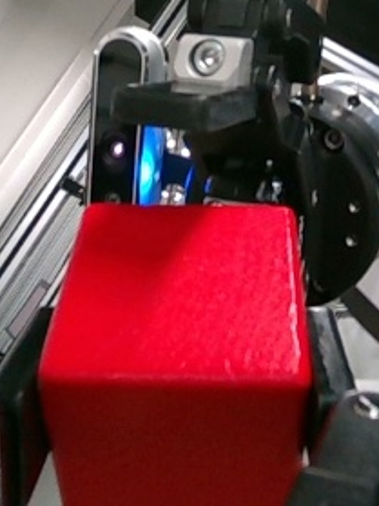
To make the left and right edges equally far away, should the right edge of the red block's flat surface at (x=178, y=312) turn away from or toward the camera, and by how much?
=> turn it 2° away from the camera
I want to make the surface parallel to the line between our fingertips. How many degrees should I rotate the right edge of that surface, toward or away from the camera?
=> turn it 2° toward the camera
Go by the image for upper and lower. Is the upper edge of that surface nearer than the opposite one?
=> no
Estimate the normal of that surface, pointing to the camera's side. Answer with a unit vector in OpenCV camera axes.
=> [-0.02, -0.75, -0.66]
